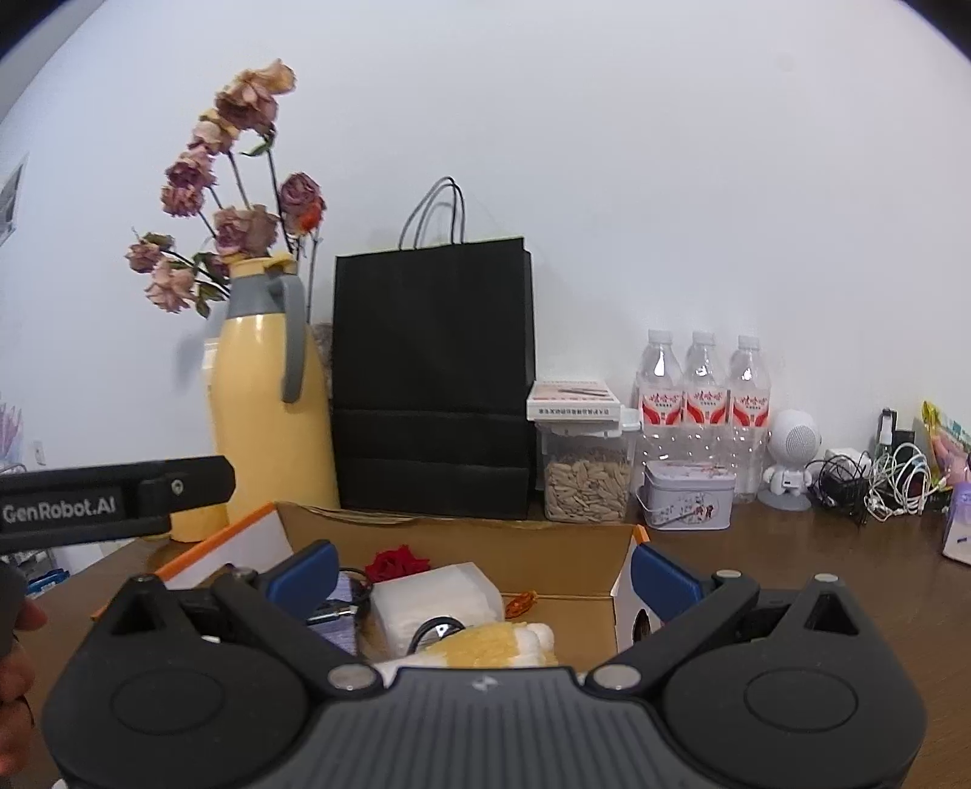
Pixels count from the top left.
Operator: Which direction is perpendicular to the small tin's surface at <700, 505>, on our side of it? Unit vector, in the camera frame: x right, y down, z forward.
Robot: [-0.10, 0.07, -0.99]
